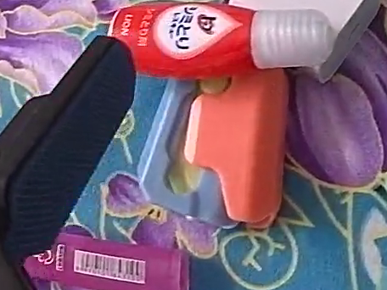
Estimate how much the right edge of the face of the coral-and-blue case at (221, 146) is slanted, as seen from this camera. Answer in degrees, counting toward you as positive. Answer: 21
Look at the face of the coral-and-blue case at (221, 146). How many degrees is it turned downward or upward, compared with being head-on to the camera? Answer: 15° up
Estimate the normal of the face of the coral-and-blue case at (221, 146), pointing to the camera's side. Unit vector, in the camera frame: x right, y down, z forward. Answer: x=-0.39, y=-0.24, z=-0.89
